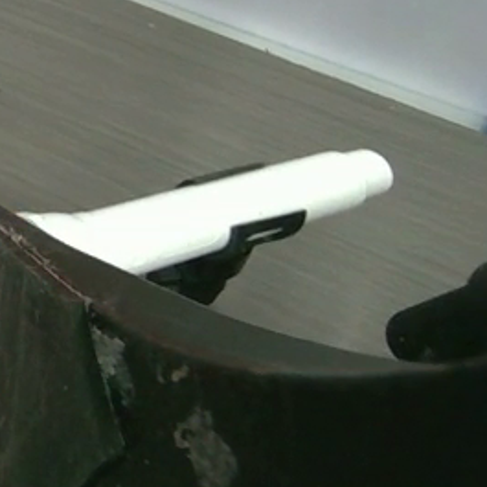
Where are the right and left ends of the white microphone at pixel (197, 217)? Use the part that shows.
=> (392, 172) and (34, 255)
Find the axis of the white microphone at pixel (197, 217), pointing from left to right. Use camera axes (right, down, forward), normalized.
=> [0.71, -0.23, 0.66]
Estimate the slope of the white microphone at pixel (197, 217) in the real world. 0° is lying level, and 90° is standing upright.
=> 12 degrees
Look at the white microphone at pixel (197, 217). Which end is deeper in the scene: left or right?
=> right
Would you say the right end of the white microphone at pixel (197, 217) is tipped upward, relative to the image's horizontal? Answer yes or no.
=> yes
